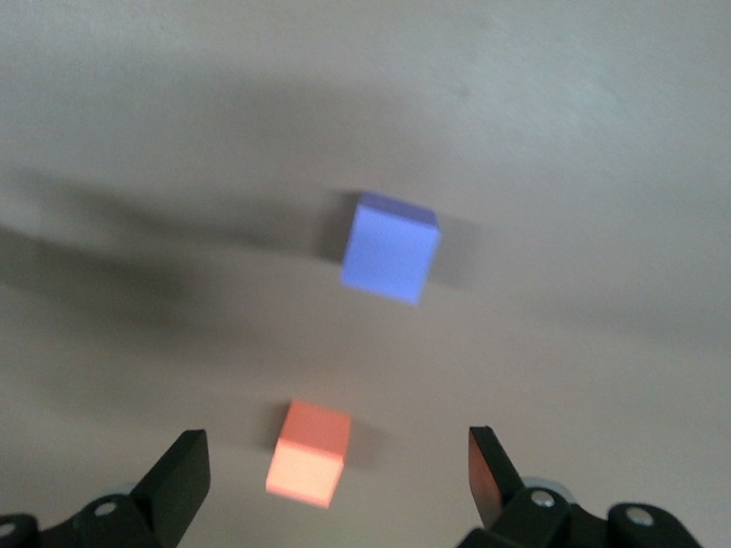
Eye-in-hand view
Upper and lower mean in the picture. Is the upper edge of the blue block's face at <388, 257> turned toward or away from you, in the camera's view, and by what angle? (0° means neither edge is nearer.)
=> 21 degrees toward me.
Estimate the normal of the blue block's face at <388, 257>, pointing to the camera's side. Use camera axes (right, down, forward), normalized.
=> x=-0.09, y=0.39, z=-0.92
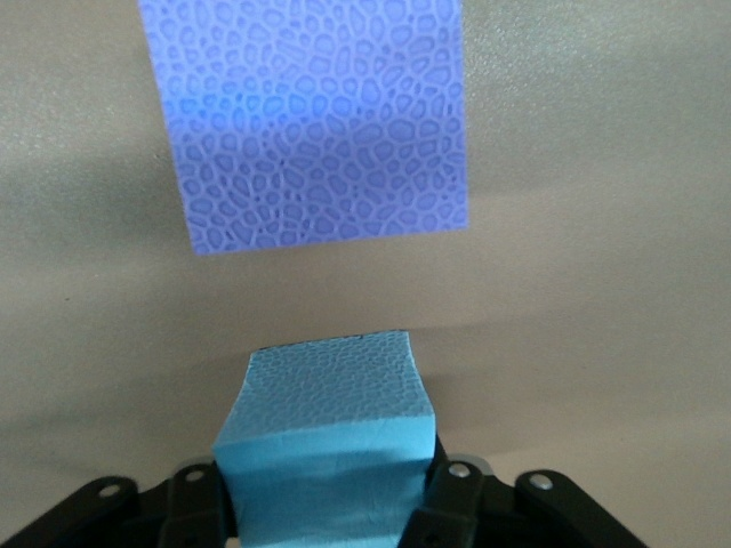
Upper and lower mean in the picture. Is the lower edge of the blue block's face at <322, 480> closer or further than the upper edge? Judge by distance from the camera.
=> Further.
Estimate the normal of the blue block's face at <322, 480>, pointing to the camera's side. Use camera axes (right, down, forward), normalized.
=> x=0.07, y=0.13, z=-0.99
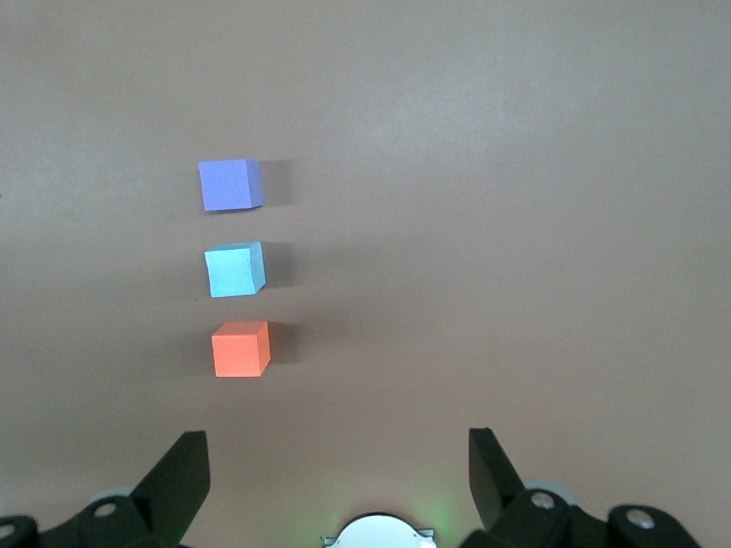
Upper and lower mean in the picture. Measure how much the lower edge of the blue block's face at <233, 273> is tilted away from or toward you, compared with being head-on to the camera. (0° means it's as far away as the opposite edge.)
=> 8 degrees away from me.
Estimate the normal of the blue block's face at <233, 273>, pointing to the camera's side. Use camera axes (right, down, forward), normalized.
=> x=-0.04, y=0.12, z=-0.99
